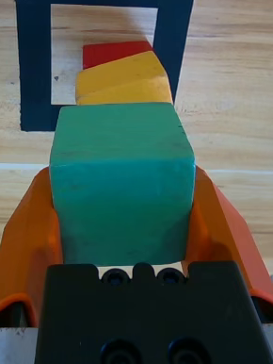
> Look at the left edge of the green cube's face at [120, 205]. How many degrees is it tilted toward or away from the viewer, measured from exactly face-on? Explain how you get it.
Normal (right, down, forward): x=0.08, y=0.54, z=-0.84
Result: 3° toward
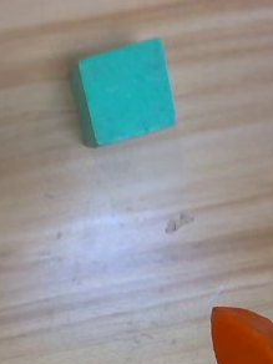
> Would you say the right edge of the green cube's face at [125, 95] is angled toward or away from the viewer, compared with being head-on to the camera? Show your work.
Normal (right, down, forward): x=0.22, y=0.06, z=-0.97
Result: Away
